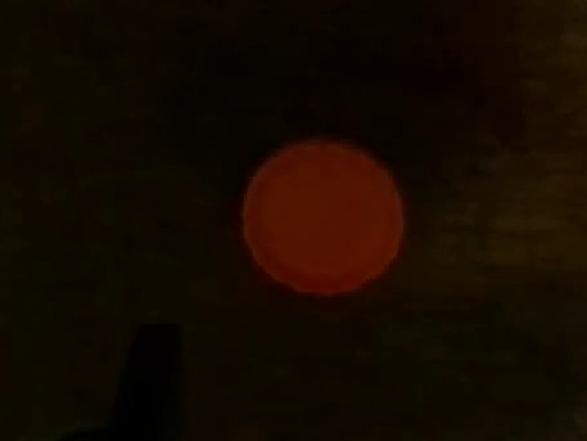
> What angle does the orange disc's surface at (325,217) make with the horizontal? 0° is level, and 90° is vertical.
7°
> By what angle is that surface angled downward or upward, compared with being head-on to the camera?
17° down
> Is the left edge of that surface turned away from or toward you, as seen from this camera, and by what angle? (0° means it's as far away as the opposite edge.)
4° away
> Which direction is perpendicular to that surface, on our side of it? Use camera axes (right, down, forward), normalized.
x=-0.10, y=0.29, z=-0.95
